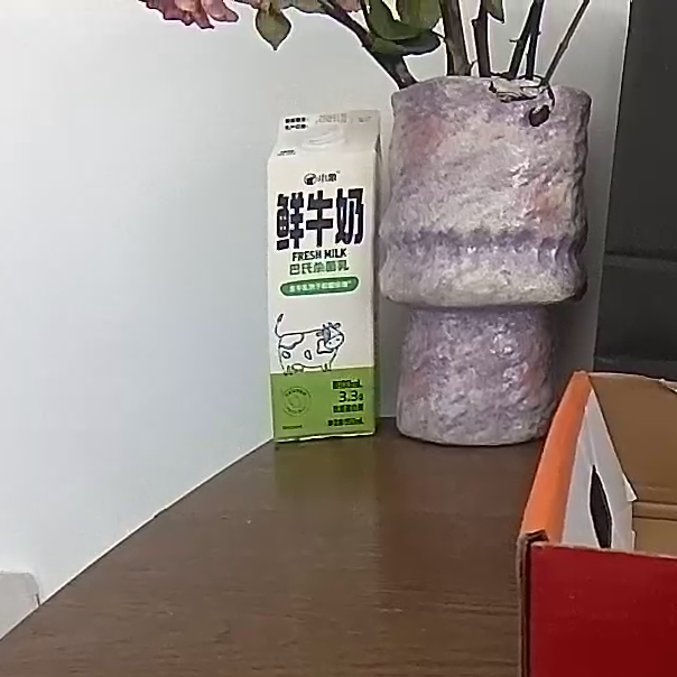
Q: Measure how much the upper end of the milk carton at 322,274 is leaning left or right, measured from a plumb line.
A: 0°
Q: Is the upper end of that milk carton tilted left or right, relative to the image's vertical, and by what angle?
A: 1° left
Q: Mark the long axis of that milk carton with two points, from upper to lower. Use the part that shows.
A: 324,112 and 327,438
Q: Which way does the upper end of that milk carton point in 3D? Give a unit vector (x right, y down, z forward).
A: x=-0.06, y=-0.99, z=-0.09
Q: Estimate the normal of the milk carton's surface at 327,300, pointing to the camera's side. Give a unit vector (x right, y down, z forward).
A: x=-0.13, y=0.10, z=-0.99
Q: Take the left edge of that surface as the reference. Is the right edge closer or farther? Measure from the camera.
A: closer
